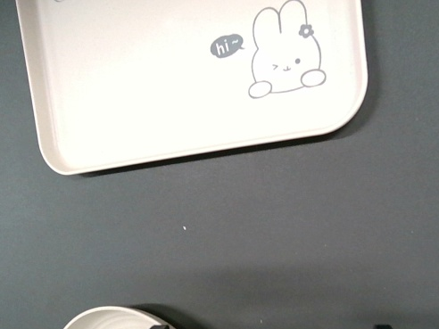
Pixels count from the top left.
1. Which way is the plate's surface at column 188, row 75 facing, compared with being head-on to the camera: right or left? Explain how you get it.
Normal (right, down, forward): [-0.50, -0.03, -0.87]
Result: Left
